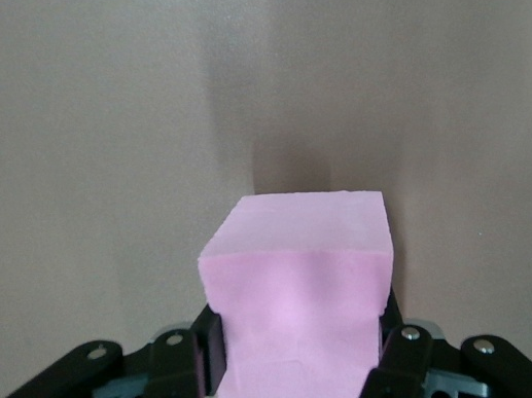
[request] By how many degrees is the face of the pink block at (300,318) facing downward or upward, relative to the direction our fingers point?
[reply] Down by 4°
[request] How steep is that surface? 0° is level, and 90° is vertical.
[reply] 1°
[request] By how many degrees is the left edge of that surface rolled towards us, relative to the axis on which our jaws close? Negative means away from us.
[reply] 0
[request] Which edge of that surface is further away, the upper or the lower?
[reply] Lower
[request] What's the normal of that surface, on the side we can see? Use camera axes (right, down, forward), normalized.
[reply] (-0.14, 0.30, -0.94)
